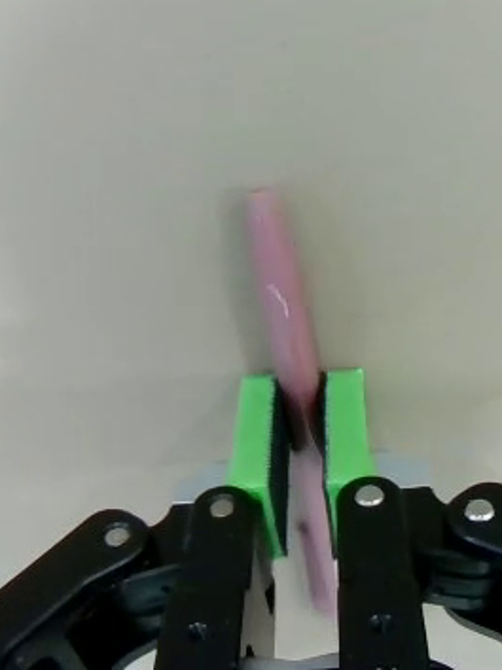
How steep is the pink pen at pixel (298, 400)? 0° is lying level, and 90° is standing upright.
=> 2 deg
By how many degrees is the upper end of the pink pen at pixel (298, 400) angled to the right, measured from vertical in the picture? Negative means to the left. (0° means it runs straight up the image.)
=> -8
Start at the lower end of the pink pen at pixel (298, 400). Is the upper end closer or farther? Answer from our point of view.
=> Closer
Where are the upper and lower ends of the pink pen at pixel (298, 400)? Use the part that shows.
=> (270, 188) and (327, 613)
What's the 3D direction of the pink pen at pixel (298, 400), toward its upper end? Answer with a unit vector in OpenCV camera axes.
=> [-0.14, -0.85, -0.50]
